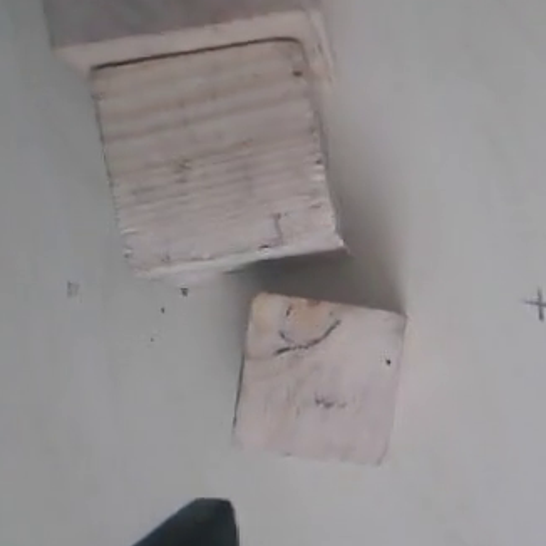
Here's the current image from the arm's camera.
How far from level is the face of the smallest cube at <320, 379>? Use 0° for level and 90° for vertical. 2°
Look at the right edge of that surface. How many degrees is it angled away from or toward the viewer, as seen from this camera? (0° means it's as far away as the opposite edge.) 7° toward the viewer
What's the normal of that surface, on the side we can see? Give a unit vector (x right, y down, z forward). x=-0.17, y=-0.12, z=-0.98
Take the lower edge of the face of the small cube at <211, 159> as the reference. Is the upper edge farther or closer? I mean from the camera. farther
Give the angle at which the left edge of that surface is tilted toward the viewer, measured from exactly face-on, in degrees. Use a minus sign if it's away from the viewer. -14
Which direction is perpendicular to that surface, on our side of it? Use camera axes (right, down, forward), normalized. x=-0.17, y=-0.09, z=-0.98
